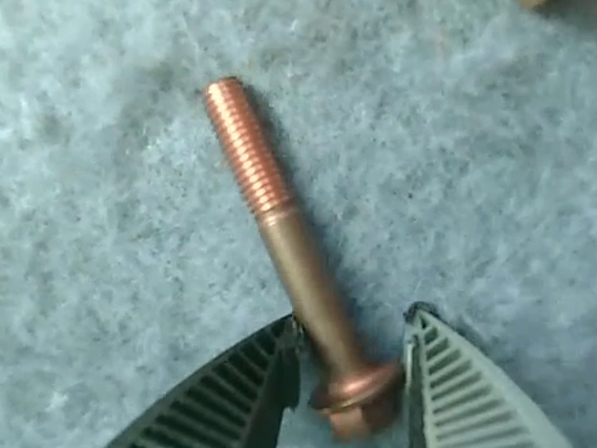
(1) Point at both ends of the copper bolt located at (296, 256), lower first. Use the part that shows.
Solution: (375, 431) and (216, 81)
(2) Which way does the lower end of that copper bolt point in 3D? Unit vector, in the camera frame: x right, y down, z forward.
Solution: (0.41, 0.91, 0.00)
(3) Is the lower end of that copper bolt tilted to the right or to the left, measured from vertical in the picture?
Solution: Right.
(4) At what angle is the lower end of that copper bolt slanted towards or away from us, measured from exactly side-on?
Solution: Away by 3 deg.
